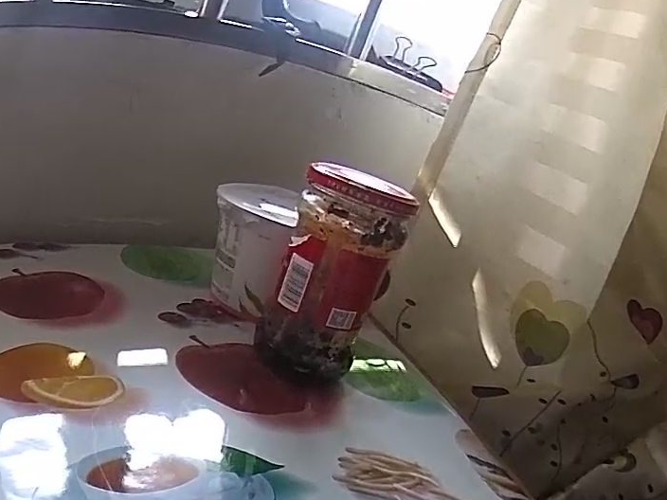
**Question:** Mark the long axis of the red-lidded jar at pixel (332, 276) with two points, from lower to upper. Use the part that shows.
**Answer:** (294, 378) and (371, 175)

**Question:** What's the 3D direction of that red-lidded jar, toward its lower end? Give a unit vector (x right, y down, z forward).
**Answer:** x=-0.33, y=0.91, z=0.24

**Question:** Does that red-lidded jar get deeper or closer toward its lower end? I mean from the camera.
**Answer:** Deeper

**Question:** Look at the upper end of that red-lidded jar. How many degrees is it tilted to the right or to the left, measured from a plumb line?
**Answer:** 0°

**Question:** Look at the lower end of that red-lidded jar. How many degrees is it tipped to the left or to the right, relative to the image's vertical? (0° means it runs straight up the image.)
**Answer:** 21° left

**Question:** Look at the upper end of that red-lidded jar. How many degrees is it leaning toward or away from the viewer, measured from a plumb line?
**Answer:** 1° away

